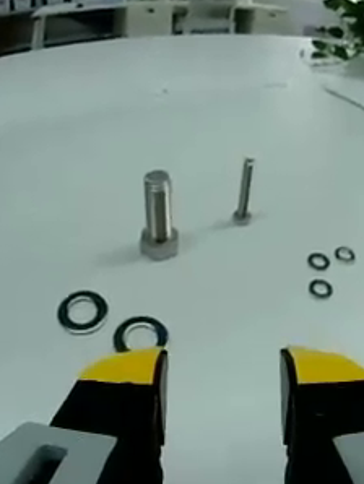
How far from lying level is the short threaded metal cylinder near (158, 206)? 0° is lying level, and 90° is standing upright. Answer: 86°
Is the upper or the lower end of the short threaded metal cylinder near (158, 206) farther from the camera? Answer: The lower end
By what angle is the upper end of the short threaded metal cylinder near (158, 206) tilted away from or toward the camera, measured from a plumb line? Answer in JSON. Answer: {"direction": "away", "degrees": 4}
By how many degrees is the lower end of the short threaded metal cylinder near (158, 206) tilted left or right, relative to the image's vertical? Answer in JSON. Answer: {"direction": "right", "degrees": 2}
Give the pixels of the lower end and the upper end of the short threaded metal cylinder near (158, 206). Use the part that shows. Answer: (160, 242) and (157, 171)
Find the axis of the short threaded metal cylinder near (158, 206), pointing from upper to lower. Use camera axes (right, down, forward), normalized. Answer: x=0.00, y=0.77, z=0.64
